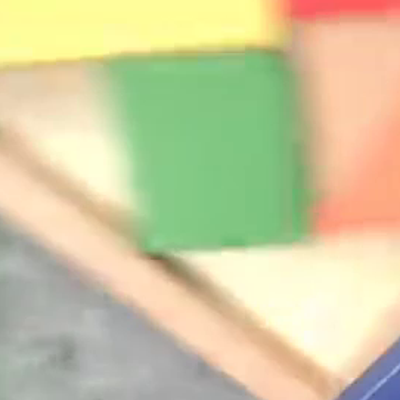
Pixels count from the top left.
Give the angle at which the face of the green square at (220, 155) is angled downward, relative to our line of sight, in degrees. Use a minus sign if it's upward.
2
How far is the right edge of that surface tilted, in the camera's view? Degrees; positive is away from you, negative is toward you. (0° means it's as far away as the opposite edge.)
-9
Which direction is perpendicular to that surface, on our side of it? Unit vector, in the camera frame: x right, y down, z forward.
x=-0.19, y=0.09, z=-0.98
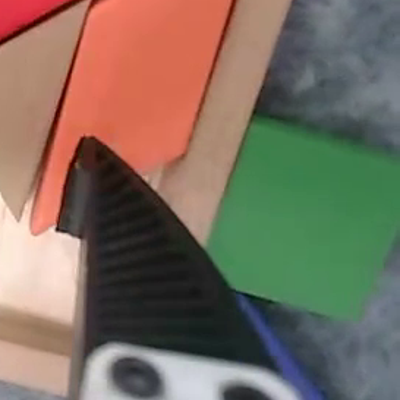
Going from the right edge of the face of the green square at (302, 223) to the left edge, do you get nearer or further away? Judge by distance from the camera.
nearer
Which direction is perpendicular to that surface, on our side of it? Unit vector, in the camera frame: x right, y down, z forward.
x=0.24, y=0.39, z=-0.89
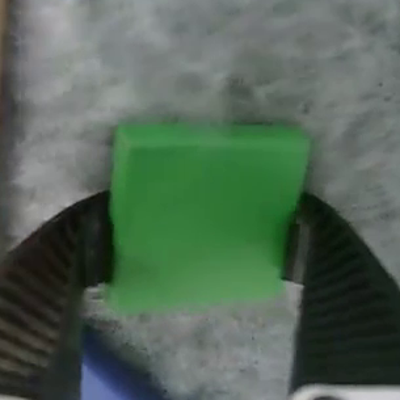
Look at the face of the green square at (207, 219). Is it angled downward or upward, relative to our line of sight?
down
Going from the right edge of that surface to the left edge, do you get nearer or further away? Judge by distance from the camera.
nearer
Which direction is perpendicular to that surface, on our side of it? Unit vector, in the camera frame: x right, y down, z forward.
x=0.19, y=0.51, z=-0.84
